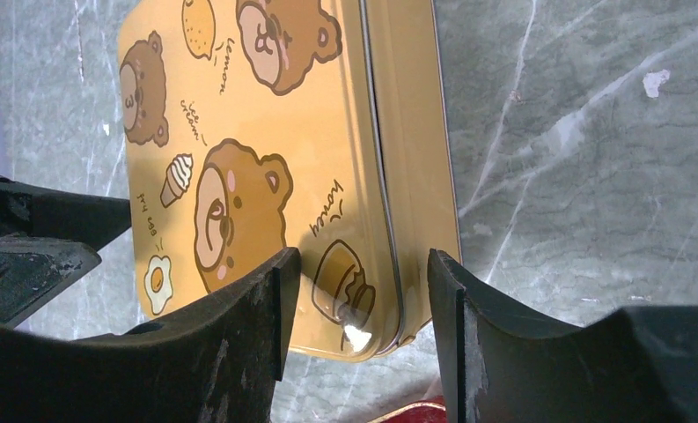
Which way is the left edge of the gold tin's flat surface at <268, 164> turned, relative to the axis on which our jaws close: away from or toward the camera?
Away.
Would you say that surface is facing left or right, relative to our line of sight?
Left.
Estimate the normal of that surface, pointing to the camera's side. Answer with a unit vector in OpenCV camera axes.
(-0.64, 0.08, -0.77)
